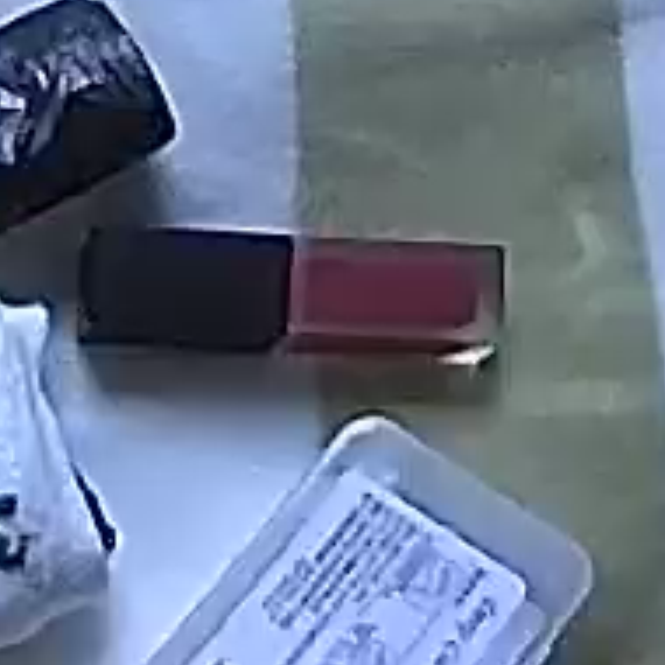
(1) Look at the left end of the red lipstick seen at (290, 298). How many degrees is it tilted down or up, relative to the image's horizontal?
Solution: Up by 3 degrees
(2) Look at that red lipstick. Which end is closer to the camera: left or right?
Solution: Left
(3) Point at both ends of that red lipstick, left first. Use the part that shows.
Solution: (76, 284) and (504, 307)
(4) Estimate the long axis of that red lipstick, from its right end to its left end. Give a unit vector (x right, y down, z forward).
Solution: (-0.98, -0.06, -0.18)
